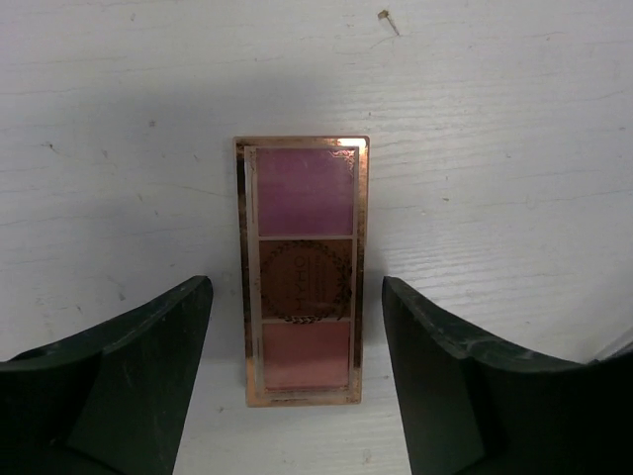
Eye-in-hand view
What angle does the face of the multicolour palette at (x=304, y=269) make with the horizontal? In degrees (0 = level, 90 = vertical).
1°.

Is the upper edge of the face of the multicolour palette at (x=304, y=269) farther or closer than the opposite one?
Closer.

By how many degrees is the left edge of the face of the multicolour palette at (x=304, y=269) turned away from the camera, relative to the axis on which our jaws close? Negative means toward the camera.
-2

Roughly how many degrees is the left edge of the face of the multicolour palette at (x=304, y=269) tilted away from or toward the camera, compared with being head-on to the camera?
1° toward.

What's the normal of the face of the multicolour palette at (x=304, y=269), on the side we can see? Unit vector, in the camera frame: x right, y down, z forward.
(0.05, 0.23, -0.97)

